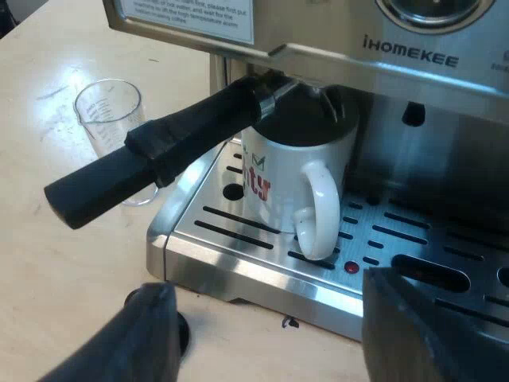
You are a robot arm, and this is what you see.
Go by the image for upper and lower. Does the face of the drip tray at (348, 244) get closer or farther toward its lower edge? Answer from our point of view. closer
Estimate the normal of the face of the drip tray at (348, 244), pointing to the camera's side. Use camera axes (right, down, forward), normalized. [-0.01, -0.63, -0.78]
